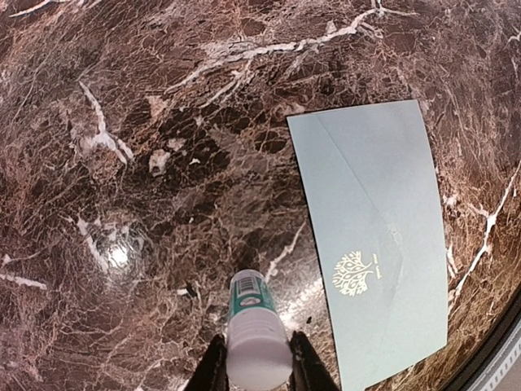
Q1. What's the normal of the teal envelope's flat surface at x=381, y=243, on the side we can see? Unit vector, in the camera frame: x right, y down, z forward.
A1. [0.15, 0.01, -0.99]

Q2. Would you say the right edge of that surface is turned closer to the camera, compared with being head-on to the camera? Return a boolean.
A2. False

